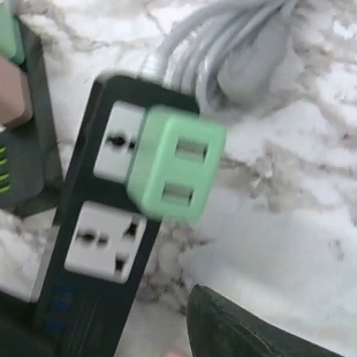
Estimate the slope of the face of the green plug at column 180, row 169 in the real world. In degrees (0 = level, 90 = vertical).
37 degrees
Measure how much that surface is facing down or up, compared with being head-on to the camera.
down by 4 degrees
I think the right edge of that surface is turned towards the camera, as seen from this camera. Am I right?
no
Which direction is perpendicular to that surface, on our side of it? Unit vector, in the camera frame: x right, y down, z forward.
(0.24, 0.08, -0.97)
